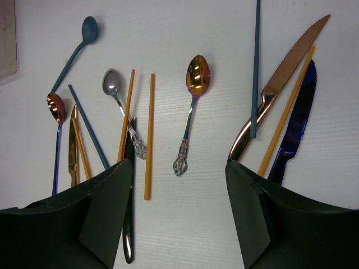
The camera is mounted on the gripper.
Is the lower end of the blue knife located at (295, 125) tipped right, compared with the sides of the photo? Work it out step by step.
Ends: lower (275, 183); upper (317, 61)
Result: No.
